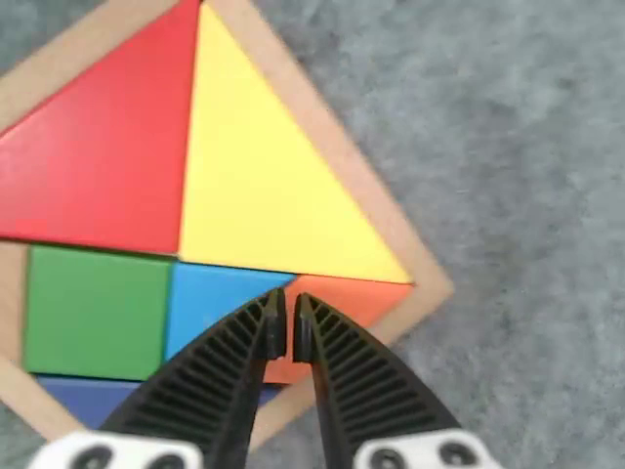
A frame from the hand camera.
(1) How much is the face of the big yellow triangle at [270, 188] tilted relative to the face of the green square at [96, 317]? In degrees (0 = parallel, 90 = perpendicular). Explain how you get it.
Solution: Normal (right, down, forward): x=0.18, y=0.16, z=-0.97
Other normal: x=0.15, y=0.19, z=-0.97
Result: 2°.
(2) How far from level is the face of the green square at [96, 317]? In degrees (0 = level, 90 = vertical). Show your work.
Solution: Normal (right, down, forward): x=0.15, y=0.19, z=-0.97
Up: x=0.17, y=0.16, z=-0.97
Result: 2°.
